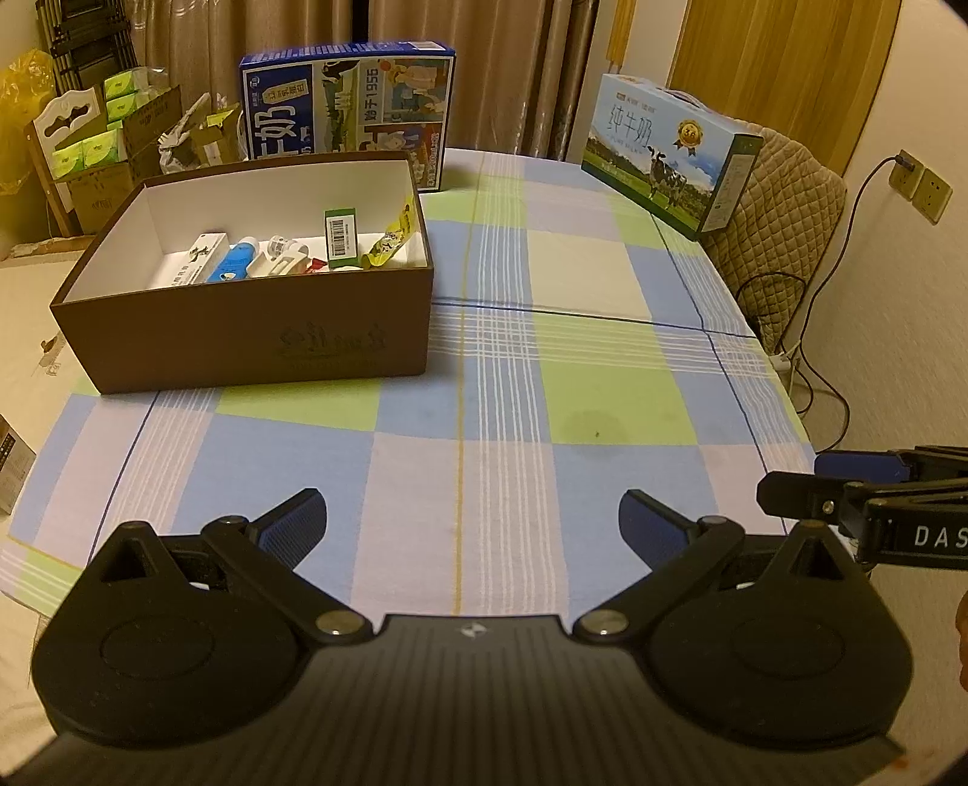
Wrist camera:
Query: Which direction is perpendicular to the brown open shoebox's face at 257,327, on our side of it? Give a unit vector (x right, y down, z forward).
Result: (0.19, 0.78, -0.59)
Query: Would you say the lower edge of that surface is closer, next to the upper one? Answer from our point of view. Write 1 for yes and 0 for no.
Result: 0
